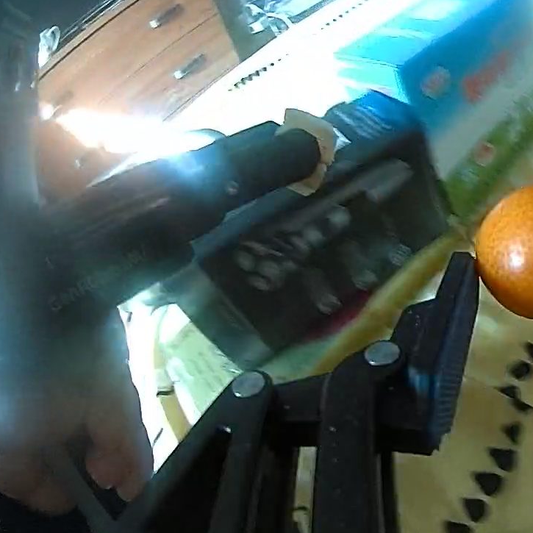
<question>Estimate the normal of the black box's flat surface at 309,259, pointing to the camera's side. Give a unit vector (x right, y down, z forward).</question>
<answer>[0.26, 0.54, -0.80]</answer>
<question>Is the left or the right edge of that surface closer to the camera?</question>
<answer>the left edge</answer>
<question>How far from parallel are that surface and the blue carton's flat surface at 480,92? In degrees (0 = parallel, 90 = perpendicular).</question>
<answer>14 degrees</answer>
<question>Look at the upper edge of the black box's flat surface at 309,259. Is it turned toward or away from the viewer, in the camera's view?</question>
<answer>toward the viewer</answer>
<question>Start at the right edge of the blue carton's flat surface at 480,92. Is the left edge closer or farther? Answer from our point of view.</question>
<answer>closer</answer>
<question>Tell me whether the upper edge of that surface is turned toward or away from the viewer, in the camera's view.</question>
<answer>toward the viewer</answer>
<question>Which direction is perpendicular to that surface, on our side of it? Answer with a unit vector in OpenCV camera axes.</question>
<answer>[0.44, 0.38, -0.81]</answer>
